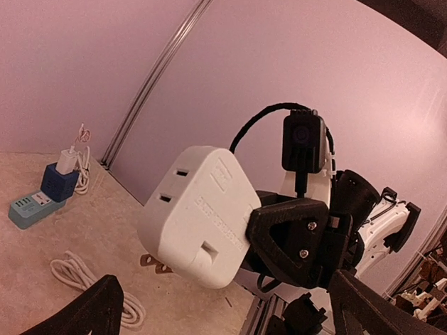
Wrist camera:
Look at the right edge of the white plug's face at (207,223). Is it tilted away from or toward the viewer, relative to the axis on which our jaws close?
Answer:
Away
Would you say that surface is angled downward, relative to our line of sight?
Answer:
Yes
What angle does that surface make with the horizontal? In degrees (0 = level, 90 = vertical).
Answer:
65 degrees
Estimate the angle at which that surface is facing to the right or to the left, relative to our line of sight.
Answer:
50 degrees right
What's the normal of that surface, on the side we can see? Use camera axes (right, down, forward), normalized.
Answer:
[0.77, 0.13, -0.62]
